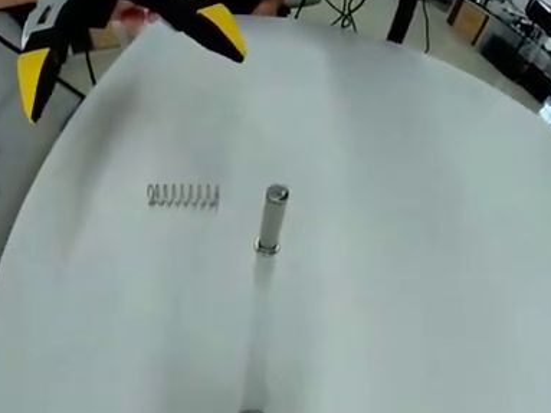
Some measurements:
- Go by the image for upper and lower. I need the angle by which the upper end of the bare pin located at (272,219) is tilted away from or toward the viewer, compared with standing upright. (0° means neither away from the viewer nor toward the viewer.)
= 0°
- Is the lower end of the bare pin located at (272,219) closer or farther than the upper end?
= Farther
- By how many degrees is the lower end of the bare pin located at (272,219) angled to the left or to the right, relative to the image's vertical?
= 11° to the left
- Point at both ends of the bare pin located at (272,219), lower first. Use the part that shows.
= (265,255) and (279,184)
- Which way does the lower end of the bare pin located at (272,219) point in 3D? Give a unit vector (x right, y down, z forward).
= (-0.12, 0.58, 0.80)
